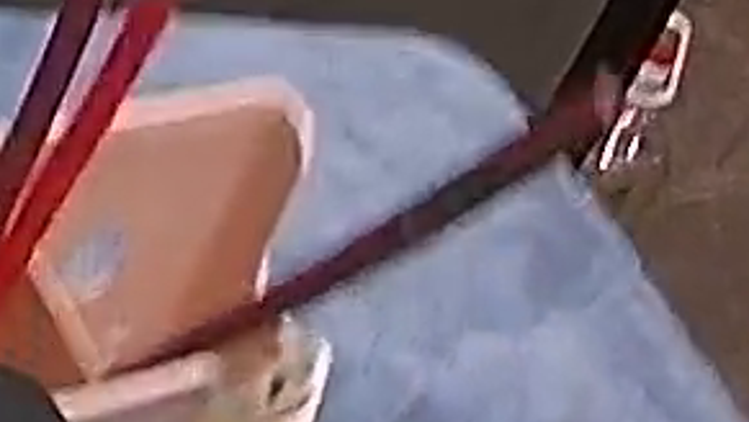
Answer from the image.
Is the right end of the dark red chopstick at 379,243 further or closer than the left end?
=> Closer.
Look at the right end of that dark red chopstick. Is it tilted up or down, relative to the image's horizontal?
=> Up.
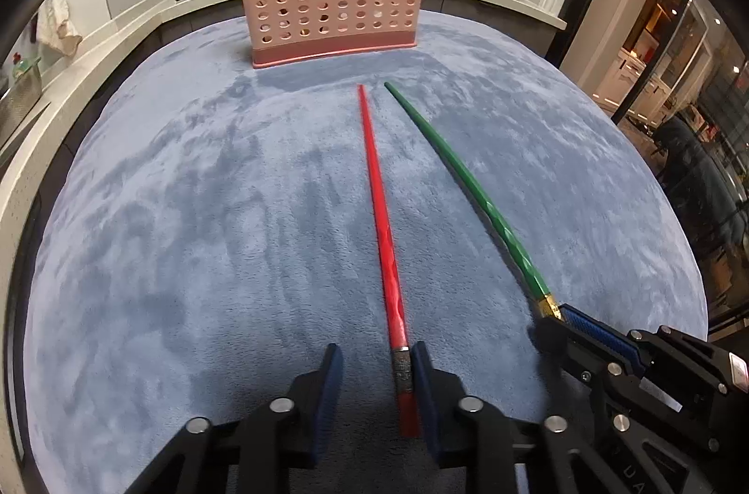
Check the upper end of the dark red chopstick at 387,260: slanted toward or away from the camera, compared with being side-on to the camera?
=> Away.
